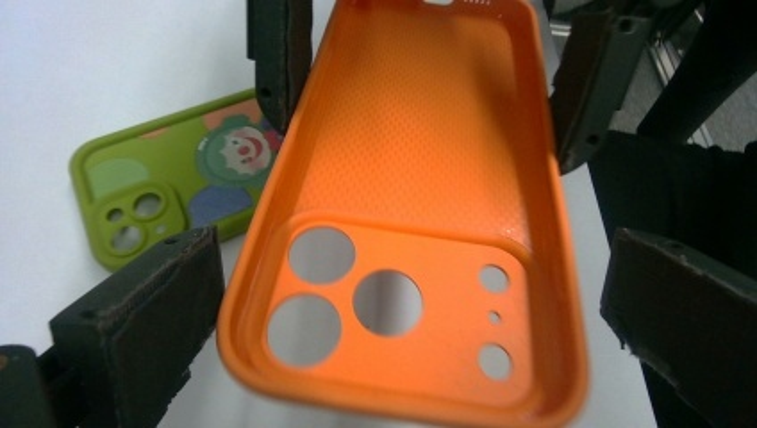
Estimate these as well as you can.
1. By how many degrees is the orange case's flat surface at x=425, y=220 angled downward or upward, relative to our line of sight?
up by 31 degrees
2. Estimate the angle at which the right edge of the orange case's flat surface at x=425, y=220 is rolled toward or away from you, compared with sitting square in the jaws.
away by 3 degrees
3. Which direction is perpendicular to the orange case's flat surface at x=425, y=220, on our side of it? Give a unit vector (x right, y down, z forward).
[0.05, -0.53, -0.85]
